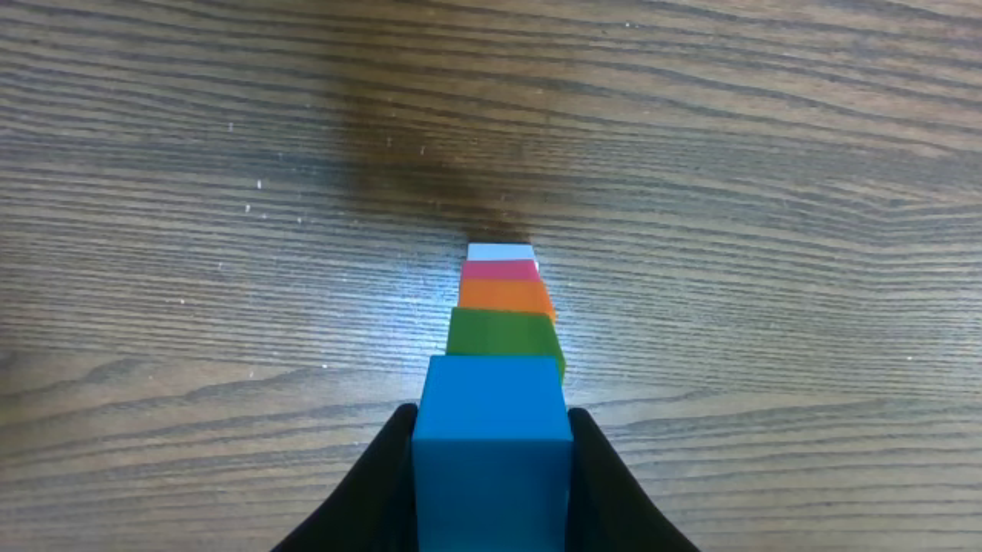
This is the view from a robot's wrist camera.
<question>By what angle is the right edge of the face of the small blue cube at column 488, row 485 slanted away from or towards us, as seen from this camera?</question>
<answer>1° away.</answer>
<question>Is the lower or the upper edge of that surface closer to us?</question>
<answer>Upper.</answer>
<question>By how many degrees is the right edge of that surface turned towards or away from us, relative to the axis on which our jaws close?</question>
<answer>6° away.</answer>
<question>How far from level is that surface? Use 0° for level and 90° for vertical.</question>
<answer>3°.</answer>
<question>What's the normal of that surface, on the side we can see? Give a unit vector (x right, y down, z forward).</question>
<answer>(0.02, 0.23, -0.97)</answer>
